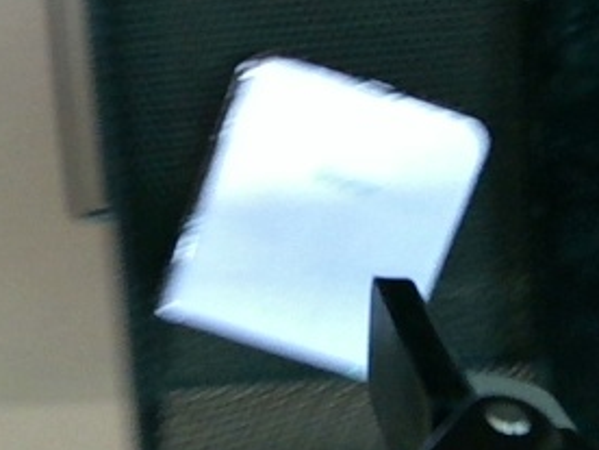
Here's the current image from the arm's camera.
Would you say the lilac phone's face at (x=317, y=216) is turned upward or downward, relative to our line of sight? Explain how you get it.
Normal (right, down, forward): x=0.11, y=0.32, z=-0.94
Result: Downward.
